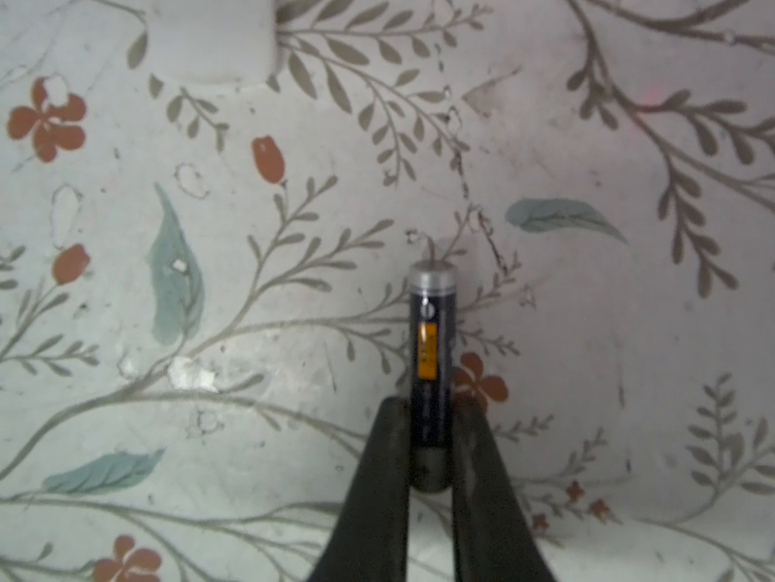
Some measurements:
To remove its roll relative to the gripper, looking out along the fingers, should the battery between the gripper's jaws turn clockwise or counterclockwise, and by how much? Turn it 1 degree counterclockwise
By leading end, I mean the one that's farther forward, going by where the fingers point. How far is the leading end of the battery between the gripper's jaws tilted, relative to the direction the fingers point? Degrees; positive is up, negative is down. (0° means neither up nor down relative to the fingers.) 63
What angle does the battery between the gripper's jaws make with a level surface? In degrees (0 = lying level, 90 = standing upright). 4 degrees
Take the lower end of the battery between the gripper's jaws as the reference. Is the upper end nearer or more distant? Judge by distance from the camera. Nearer
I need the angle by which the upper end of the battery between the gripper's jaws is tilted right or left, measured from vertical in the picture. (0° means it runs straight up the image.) 0 degrees
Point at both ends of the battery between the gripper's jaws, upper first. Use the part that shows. column 432, row 259 and column 430, row 491
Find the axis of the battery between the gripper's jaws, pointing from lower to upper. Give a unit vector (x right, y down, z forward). x=0.00, y=-0.97, z=-0.25
